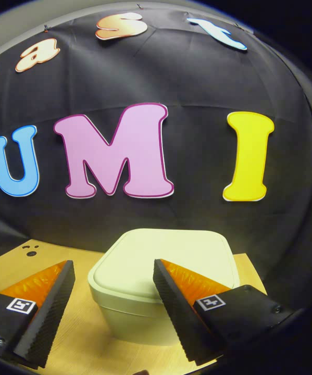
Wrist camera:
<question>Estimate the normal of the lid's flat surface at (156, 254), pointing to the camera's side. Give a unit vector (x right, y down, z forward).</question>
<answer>(-0.04, -0.98, -0.17)</answer>
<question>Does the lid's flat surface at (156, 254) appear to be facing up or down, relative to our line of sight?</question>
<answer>up</answer>
